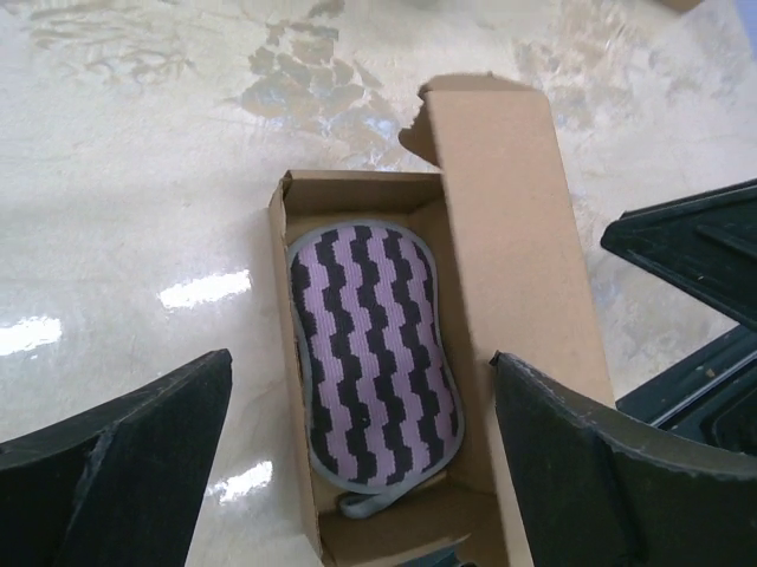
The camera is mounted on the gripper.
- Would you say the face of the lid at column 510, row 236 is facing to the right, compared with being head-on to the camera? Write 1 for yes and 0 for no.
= 1
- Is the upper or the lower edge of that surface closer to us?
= the lower edge
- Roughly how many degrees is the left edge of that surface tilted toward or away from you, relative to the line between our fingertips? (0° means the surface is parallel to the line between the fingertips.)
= toward me by 15 degrees
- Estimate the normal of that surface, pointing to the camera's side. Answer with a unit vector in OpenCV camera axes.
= x=0.26, y=-0.18, z=-0.95
